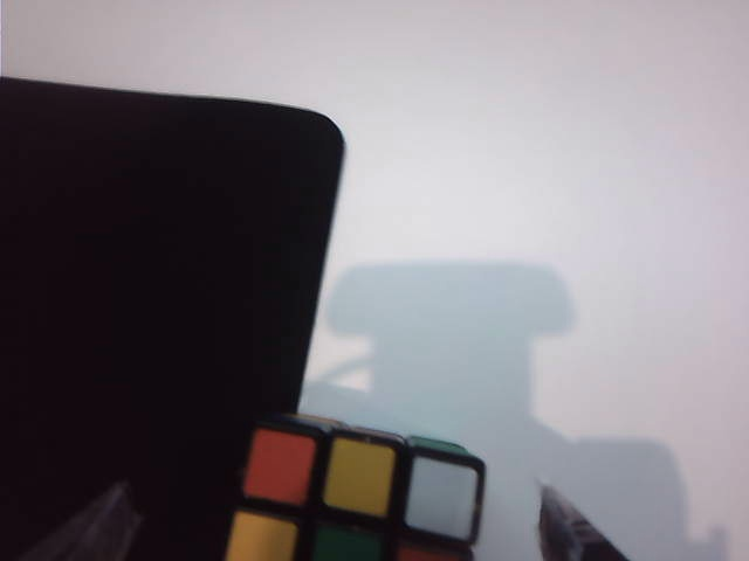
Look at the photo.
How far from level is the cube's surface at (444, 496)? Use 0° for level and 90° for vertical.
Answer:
1 deg.
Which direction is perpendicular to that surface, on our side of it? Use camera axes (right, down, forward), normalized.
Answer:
[-0.05, -0.26, -0.96]
